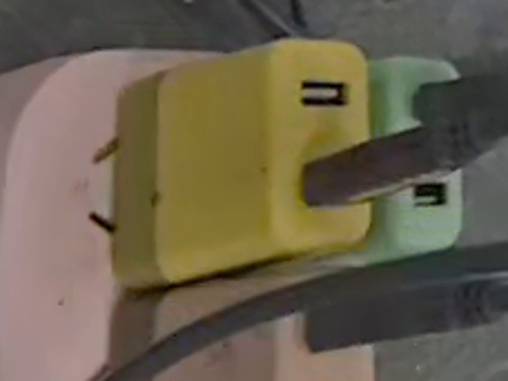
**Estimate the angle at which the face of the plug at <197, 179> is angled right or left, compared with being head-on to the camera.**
left by 46 deg

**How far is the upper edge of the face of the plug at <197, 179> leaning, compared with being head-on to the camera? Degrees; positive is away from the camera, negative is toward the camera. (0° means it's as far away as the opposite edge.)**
3

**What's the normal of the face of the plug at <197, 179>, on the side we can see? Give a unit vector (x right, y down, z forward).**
x=-0.70, y=-0.03, z=-0.71

